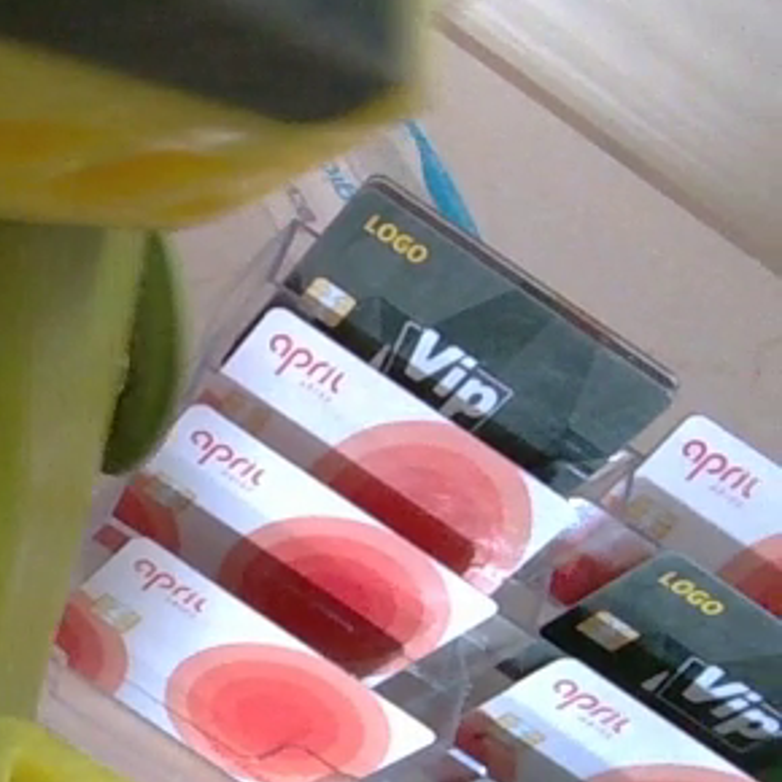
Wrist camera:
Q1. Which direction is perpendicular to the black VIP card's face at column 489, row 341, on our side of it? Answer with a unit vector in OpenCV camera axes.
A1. (0.16, 0.36, -0.92)

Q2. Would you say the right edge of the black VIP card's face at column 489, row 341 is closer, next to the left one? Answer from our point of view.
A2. no

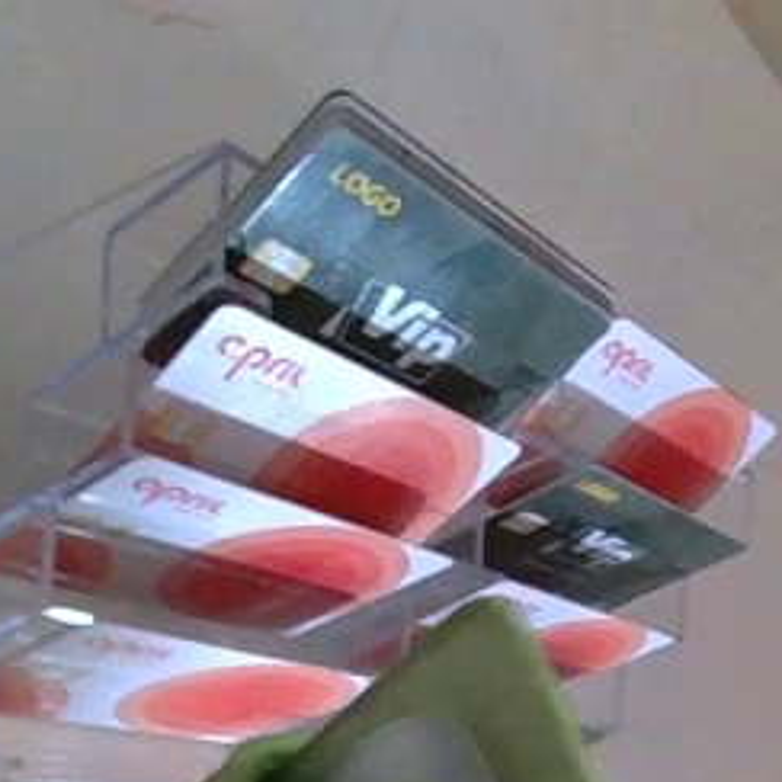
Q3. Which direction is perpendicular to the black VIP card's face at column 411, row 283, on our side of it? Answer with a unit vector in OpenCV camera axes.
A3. (0.35, 0.70, -0.63)

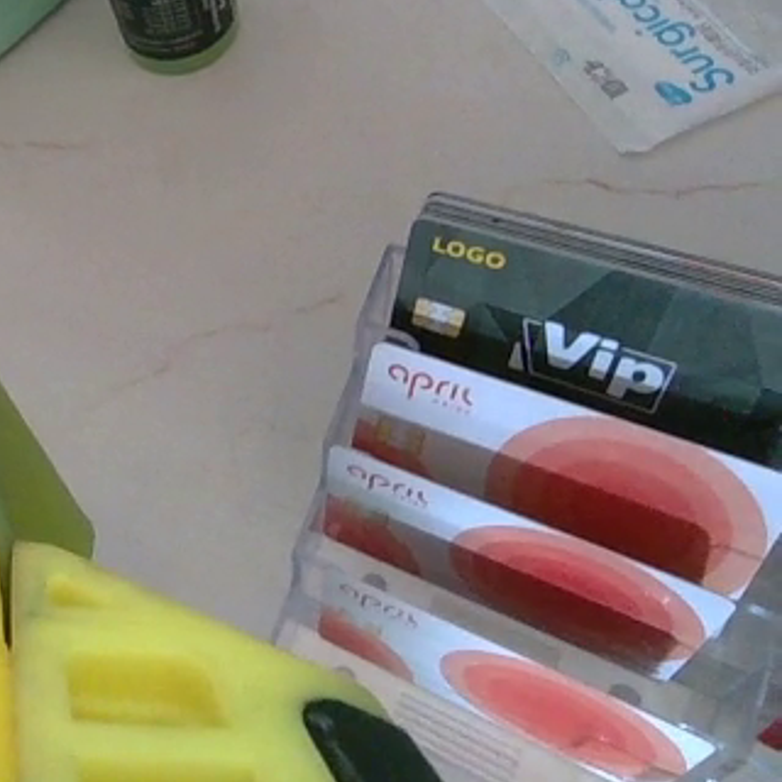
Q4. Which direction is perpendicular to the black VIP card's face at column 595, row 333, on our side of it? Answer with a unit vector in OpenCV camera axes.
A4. (-0.30, 0.60, -0.75)

